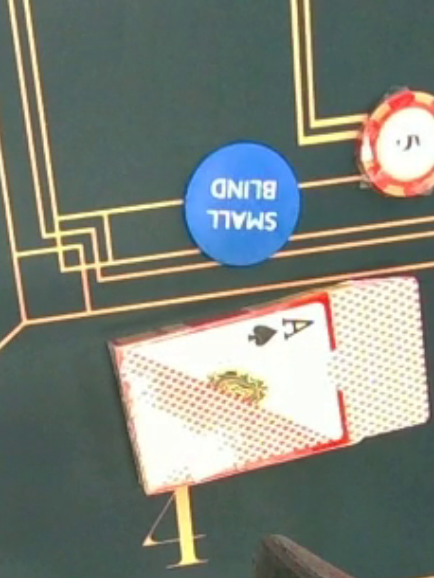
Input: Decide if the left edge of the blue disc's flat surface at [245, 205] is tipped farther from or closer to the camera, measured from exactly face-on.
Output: closer
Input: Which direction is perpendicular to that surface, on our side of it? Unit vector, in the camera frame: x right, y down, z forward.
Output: [0.24, 0.02, -0.97]
